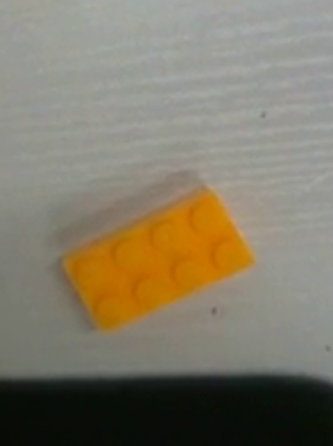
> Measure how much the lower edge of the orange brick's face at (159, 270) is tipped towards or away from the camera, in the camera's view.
Away by 7 degrees.
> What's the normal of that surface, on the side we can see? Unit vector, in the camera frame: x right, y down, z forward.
[0.06, 0.07, -1.00]
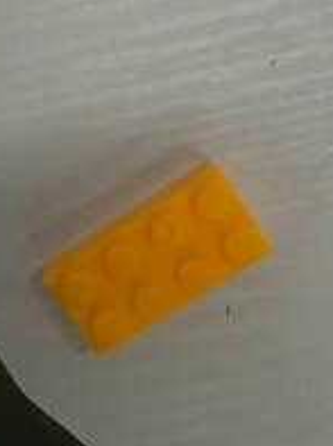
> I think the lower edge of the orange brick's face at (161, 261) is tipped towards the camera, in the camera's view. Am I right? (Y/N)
N
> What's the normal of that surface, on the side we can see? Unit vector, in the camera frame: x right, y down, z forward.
[0.06, 0.18, -0.98]
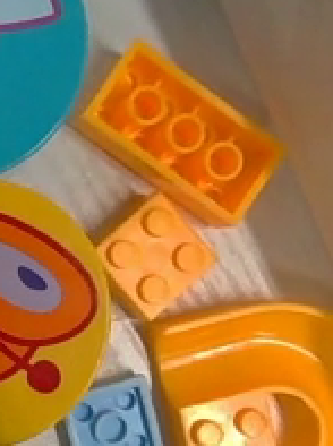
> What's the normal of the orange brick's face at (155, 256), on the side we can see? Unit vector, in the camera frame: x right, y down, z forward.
[0.31, -0.06, -0.95]
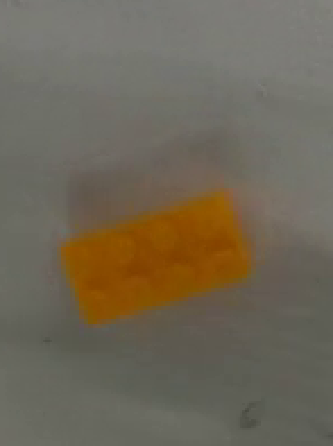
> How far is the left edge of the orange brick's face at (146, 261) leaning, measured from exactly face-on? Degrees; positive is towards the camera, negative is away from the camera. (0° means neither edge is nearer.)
-6
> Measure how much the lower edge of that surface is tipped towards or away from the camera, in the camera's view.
Away by 8 degrees.
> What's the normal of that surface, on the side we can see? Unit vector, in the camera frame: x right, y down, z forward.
[-0.09, 0.10, -0.99]
